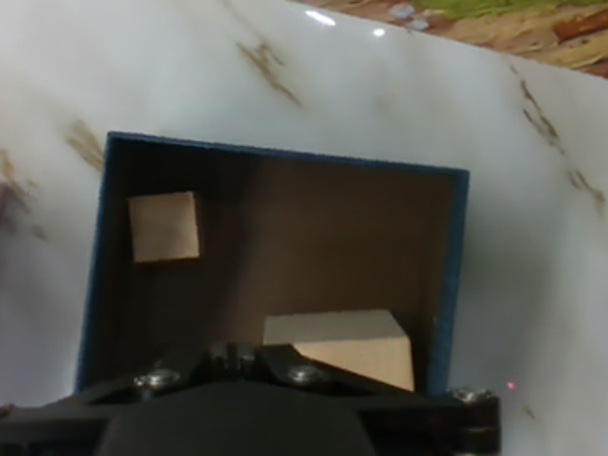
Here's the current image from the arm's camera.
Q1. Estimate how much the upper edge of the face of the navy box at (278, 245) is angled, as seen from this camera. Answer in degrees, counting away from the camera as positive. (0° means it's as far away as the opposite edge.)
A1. -6

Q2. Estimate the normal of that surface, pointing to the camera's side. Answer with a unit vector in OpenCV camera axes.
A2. [0.02, 0.09, -1.00]

